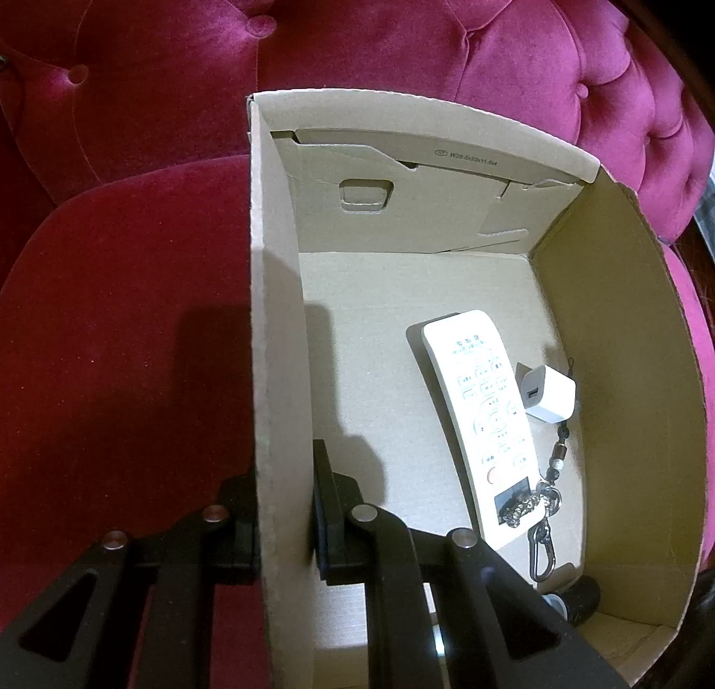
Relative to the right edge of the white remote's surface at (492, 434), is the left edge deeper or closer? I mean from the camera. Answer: Closer.
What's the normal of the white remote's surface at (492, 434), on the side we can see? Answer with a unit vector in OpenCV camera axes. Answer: x=0.16, y=-0.27, z=-0.95
